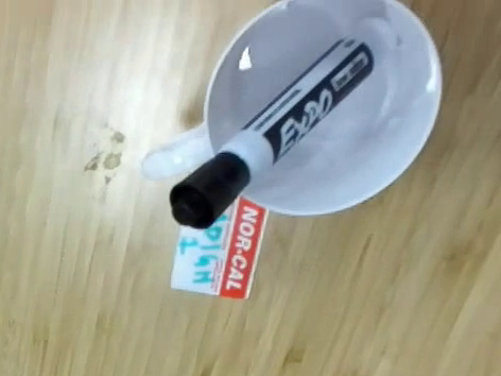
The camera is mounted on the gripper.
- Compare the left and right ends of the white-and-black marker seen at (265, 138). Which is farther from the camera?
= The right end
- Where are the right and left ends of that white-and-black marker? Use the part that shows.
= (366, 44) and (176, 220)
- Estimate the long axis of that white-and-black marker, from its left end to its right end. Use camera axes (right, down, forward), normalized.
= (0.57, -0.55, 0.61)
